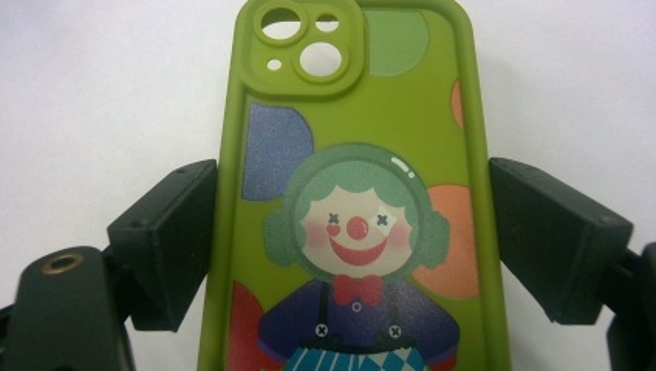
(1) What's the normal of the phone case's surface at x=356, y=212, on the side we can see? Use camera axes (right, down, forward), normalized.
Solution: (-0.03, -0.23, -0.97)
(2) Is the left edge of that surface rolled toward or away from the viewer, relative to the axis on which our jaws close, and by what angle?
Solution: 2 deg away
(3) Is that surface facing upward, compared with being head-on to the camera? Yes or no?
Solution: Yes
